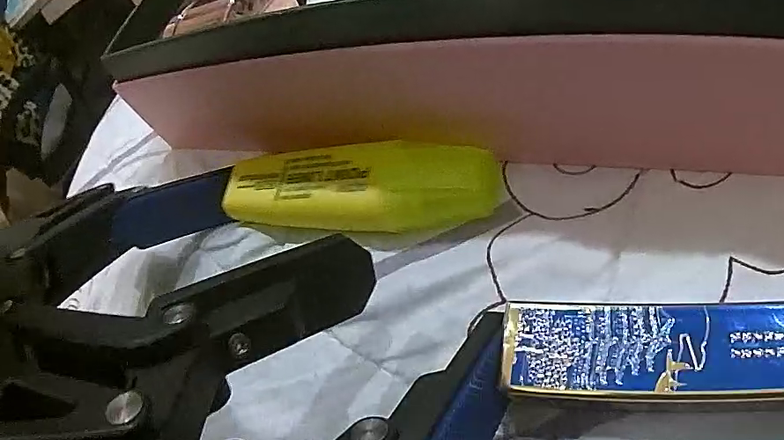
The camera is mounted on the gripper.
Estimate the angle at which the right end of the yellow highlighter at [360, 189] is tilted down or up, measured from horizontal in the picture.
Up by 3 degrees.
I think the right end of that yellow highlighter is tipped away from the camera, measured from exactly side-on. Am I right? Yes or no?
No.
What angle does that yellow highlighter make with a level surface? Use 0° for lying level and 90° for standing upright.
1 degree.
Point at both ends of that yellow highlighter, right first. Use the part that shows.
[501, 183] and [221, 196]
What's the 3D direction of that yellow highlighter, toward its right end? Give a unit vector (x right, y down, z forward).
x=0.84, y=-0.02, z=-0.54
